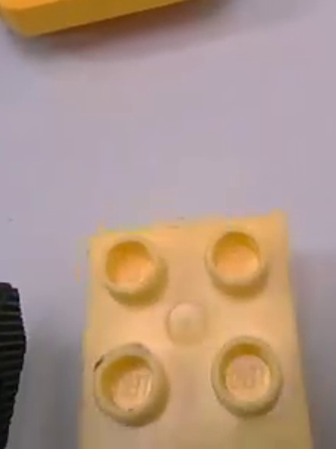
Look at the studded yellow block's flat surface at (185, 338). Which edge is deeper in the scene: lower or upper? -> The upper edge
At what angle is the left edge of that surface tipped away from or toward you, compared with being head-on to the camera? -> 3° away from me
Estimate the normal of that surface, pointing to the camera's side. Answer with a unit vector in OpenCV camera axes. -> (-0.07, -0.32, -0.95)
